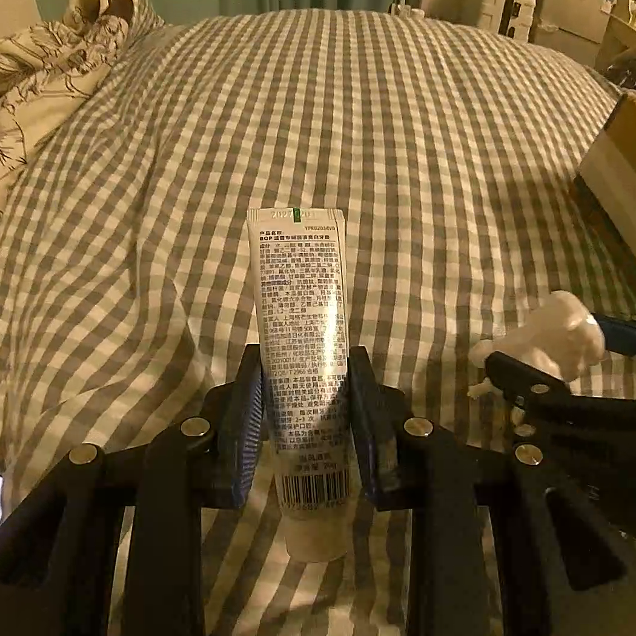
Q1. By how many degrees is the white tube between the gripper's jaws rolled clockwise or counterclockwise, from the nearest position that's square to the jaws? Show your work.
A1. Ends: upper (x=293, y=206); lower (x=319, y=561)
Axis, lower to upper (right, down, forward): [-0.08, -1.00, 0.03]
Fingers: [-0.05, -0.40, 0.91]
Result: 5 degrees CCW.

